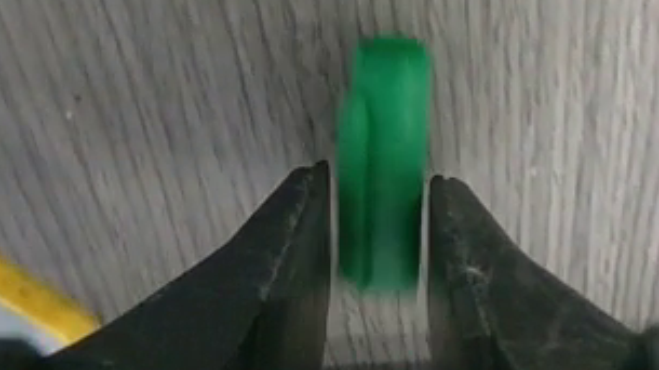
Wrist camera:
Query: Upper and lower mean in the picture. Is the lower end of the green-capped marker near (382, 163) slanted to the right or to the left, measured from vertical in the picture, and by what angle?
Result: 2 deg left
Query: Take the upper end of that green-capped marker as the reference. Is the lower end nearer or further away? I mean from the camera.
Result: further away
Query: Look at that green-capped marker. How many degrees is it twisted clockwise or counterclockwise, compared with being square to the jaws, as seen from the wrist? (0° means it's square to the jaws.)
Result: 2 deg CW
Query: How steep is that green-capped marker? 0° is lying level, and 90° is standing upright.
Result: 15 deg
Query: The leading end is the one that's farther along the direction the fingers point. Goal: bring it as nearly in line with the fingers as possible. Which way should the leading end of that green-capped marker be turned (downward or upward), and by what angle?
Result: turn it 62 deg down
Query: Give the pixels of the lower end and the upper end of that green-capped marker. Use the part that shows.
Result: (377, 291) and (387, 38)
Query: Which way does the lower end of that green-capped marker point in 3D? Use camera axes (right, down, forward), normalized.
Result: (-0.01, 0.88, 0.47)
